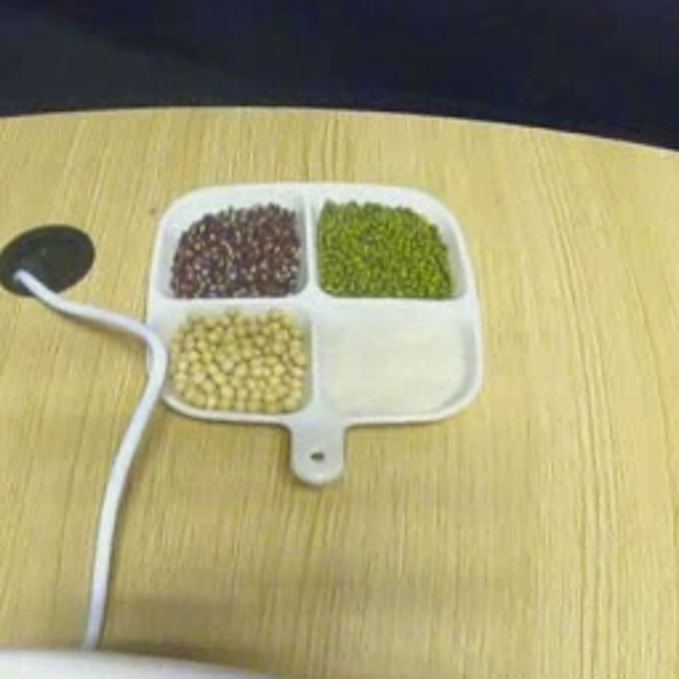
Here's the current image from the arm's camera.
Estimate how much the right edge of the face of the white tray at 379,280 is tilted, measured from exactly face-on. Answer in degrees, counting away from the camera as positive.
3
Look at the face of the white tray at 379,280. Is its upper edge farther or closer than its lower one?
Farther
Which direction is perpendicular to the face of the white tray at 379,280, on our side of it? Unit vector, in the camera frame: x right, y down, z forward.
(0.00, -0.58, -0.81)
